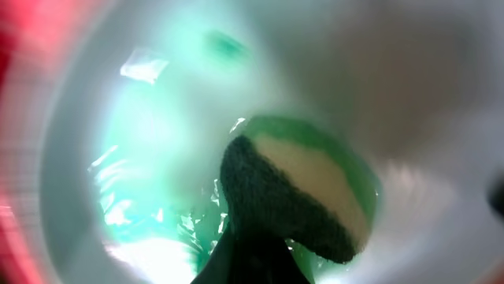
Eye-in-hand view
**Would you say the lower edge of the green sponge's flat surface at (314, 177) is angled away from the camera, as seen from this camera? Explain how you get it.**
Normal (right, down, forward): [0.35, 0.29, -0.89]
Result: Yes

